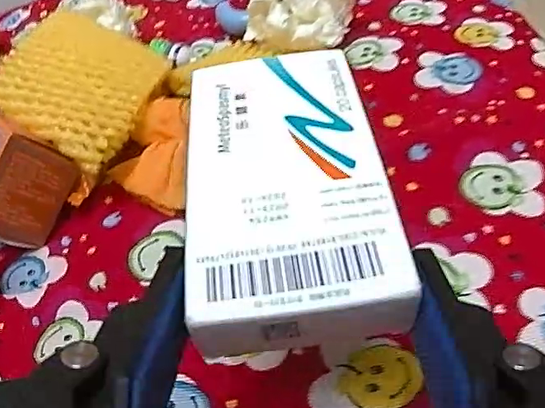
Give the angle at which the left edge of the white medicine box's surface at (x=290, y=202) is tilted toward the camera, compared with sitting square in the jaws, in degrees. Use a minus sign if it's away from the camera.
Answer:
-4
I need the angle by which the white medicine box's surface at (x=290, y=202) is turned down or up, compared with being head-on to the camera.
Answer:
up by 37 degrees
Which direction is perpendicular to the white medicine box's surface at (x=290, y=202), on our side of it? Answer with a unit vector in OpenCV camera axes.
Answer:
(-0.10, -0.60, -0.79)
